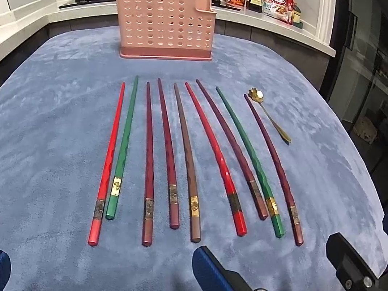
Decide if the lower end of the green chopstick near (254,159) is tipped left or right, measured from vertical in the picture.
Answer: Right
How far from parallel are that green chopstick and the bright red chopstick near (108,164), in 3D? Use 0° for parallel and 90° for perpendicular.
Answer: 5 deg
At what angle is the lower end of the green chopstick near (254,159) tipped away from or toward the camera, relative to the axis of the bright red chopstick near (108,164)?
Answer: Away by 3 deg
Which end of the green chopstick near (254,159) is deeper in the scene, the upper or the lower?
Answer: Upper
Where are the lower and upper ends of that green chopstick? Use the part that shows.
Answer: (280,237) and (216,86)
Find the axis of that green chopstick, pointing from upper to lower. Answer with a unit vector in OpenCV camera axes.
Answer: [0.19, 0.69, -0.70]
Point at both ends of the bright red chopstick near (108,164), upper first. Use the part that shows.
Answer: (123,82) and (92,246)
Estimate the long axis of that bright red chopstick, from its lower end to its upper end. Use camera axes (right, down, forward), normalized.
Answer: [-0.11, -0.69, 0.71]
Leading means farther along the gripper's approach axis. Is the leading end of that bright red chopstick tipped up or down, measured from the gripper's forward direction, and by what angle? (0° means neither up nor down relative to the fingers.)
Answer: Up by 40 deg
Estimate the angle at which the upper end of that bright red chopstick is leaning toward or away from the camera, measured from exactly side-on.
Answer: Away by 47 deg
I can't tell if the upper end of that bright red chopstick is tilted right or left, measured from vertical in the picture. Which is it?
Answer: Right
